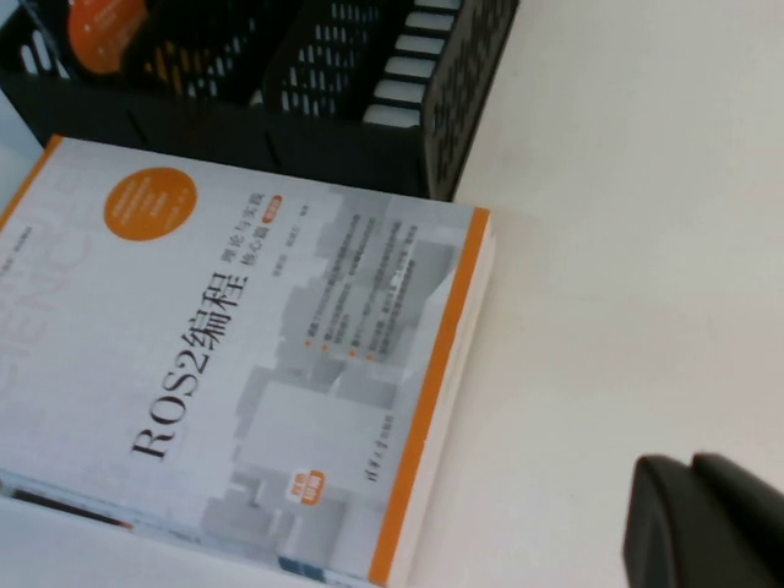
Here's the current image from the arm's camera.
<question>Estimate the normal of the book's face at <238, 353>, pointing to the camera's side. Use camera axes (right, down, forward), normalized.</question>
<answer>x=-0.12, y=-0.51, z=-0.85</answer>
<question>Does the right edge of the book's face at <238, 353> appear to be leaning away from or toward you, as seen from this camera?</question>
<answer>Toward</answer>
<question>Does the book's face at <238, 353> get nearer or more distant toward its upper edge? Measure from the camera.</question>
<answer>More distant</answer>
